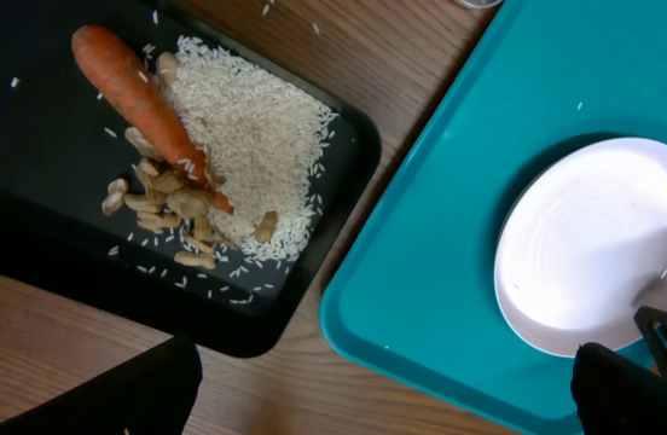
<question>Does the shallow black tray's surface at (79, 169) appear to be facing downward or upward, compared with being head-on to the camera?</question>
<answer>down</answer>
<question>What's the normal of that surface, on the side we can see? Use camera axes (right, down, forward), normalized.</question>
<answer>(0.00, 0.31, -0.95)</answer>
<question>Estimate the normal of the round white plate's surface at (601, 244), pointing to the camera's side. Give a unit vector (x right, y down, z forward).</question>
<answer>(0.03, 0.31, -0.95)</answer>
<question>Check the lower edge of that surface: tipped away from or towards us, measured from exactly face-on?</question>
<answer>away</answer>
